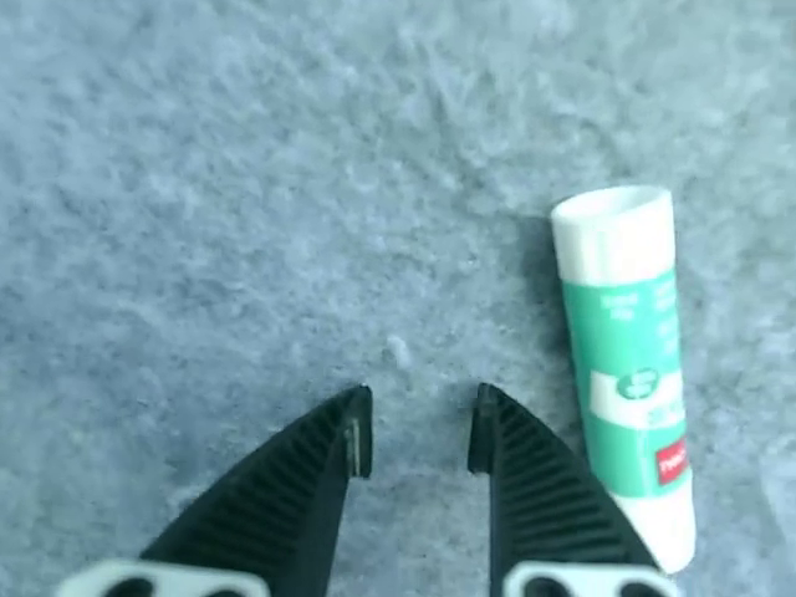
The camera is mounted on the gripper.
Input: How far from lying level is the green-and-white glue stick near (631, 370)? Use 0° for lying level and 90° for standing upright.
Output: 0 deg
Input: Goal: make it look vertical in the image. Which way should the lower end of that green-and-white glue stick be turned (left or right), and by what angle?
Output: Turn it left by 7 deg
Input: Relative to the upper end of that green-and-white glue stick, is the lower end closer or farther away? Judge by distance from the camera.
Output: Farther away
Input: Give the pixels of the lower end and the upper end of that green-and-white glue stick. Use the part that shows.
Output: (657, 573) and (608, 187)
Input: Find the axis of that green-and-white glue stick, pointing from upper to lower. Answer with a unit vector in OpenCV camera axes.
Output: x=0.25, y=0.91, z=0.34
